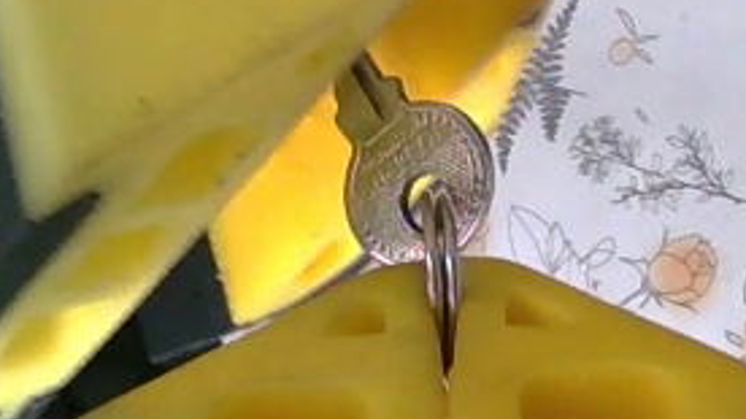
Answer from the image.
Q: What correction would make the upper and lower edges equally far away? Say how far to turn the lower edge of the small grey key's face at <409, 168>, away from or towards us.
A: Turn it away from us by 5 degrees
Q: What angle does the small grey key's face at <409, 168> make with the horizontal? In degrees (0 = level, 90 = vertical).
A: 50 degrees
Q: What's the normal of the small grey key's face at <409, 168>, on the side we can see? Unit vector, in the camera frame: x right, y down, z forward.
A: x=-0.01, y=-0.04, z=-1.00
